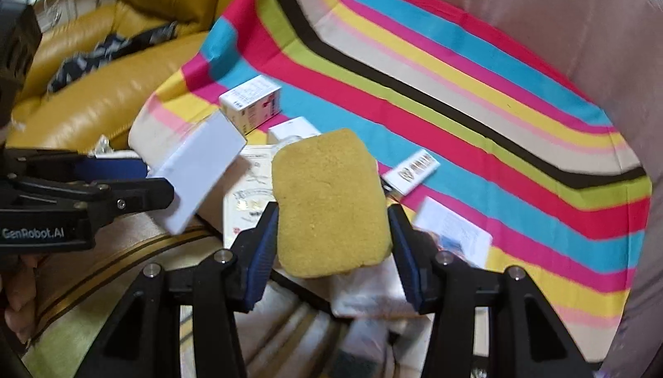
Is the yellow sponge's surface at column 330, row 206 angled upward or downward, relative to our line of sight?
up
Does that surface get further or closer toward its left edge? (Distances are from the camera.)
further
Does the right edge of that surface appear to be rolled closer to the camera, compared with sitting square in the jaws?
yes
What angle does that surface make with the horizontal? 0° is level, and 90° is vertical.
29 deg
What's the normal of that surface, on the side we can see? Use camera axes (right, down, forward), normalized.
x=-0.27, y=-0.35, z=-0.90
